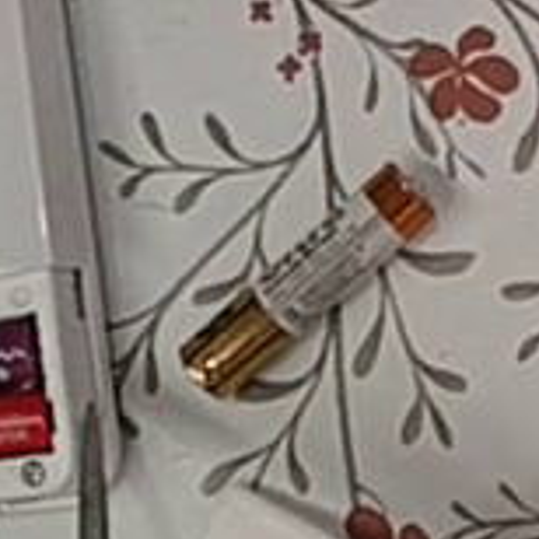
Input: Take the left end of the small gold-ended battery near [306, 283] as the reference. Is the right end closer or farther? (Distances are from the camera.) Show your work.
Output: Ends: right [416, 186]; left [195, 380]
Axis, left to right (right, down, forward): (0.73, -0.65, -0.22)
Result: Closer
